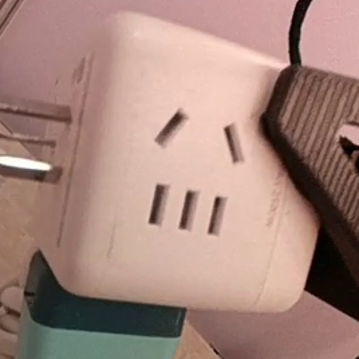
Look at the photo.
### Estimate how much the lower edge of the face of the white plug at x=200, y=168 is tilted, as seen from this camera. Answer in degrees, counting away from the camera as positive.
7

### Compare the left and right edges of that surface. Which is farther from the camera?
Right

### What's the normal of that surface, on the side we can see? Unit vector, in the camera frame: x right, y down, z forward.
x=0.37, y=0.13, z=-0.92

